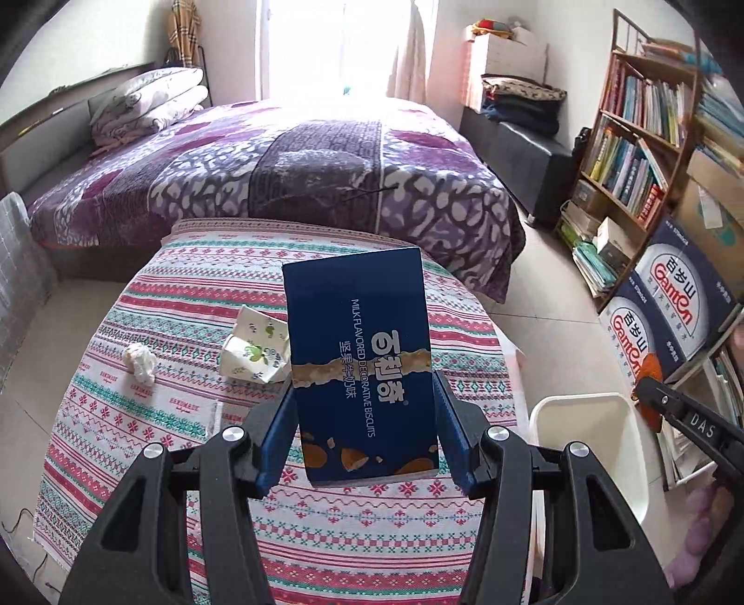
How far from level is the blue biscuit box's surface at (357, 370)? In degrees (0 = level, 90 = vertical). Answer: 36 degrees
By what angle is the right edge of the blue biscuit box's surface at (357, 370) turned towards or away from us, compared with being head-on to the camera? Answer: 3 degrees towards
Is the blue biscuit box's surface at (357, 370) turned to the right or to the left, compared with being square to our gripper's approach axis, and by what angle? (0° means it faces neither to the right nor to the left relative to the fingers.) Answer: 2 degrees left
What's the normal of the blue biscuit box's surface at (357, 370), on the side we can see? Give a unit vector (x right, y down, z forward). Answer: [0.00, -0.10, -0.99]
